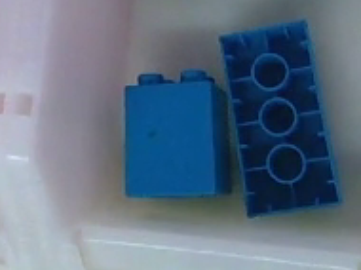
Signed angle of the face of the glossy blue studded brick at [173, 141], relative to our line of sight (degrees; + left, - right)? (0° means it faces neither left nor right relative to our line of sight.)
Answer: 15
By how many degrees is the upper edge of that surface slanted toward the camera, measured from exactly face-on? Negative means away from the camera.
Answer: -4
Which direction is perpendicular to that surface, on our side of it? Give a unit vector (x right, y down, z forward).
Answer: x=-0.24, y=-0.08, z=-0.97
